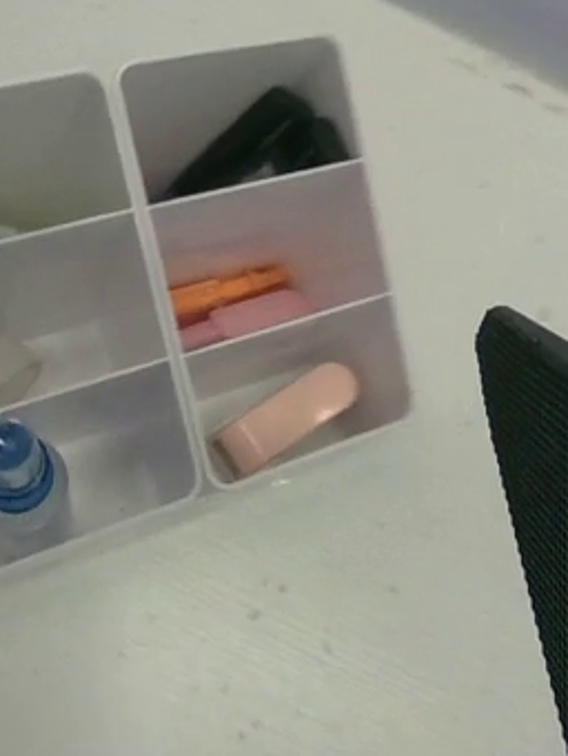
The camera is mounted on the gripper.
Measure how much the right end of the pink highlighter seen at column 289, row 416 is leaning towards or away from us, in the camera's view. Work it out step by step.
Ends: right column 353, row 372; left column 225, row 460
Axis, left to right (right, down, forward): (0.82, -0.56, 0.10)
Result: Away by 5 degrees.
